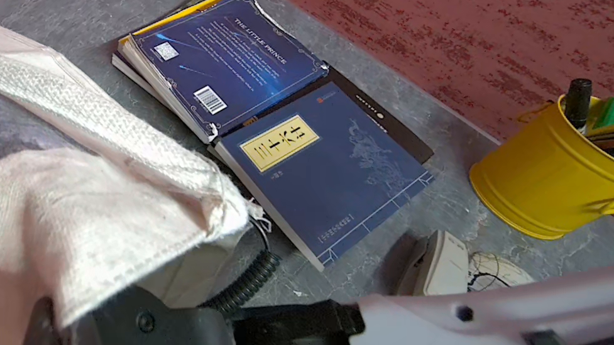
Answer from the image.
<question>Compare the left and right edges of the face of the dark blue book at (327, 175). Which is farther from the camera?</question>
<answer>the right edge</answer>
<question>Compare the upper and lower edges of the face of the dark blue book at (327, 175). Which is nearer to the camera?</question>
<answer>the lower edge</answer>
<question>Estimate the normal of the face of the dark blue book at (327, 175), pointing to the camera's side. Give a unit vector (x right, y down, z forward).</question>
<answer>(0.51, -0.51, -0.70)</answer>
